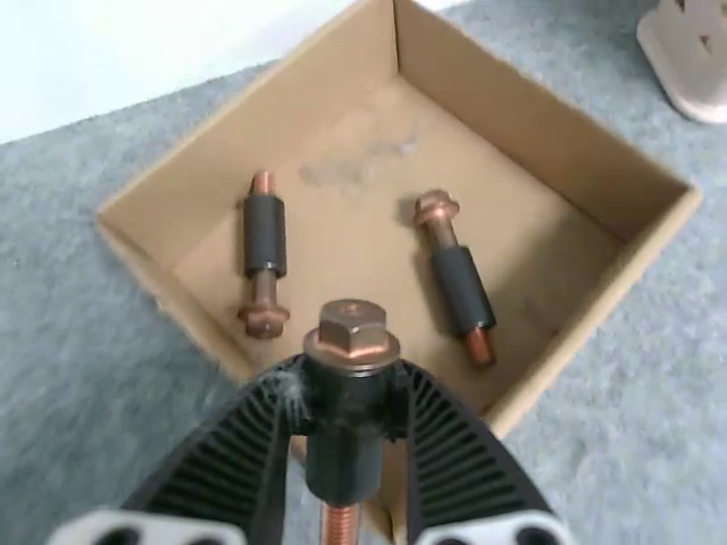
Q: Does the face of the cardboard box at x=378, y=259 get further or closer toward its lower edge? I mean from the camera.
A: closer
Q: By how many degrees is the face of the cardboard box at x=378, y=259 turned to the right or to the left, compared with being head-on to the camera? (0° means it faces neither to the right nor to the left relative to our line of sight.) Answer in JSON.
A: {"direction": "left", "degrees": 3}
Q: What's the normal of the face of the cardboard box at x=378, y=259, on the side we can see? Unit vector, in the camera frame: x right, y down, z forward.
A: x=-0.07, y=-0.36, z=-0.93
